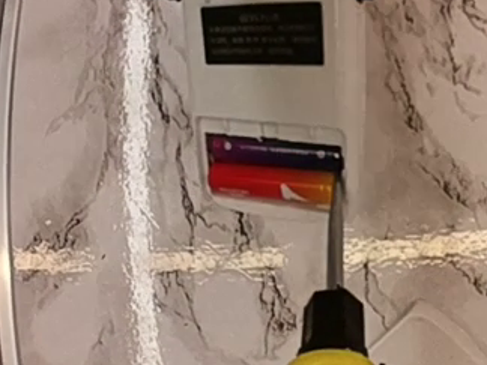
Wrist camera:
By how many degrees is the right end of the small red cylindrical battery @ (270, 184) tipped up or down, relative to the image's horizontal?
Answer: 5° down
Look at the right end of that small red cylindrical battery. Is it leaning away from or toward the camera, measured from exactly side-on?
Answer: toward
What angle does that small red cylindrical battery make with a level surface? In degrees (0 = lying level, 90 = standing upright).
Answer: 19°
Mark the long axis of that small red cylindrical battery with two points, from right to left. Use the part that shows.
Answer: (333, 189) and (208, 178)
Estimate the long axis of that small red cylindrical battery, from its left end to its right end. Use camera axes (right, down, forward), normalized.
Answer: x=0.89, y=0.08, z=-0.46
